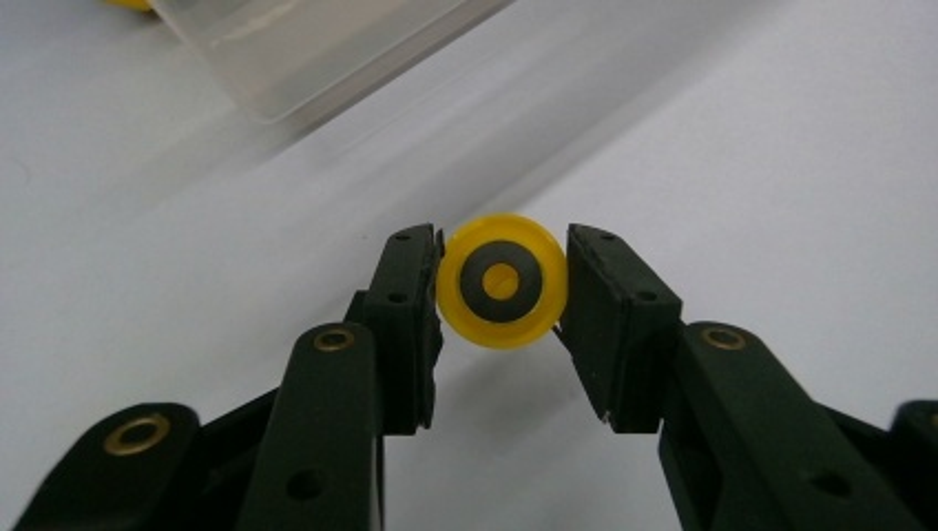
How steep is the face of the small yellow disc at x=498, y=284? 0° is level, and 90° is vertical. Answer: 22 deg
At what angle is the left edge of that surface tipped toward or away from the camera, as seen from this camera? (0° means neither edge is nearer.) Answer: away by 2 deg
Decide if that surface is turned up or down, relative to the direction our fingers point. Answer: up
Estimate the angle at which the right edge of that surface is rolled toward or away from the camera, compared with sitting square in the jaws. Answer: toward by 6 deg
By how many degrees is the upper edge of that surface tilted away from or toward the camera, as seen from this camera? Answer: toward by 6 deg
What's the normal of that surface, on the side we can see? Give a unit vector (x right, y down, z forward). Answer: [-0.10, 0.07, -0.99]
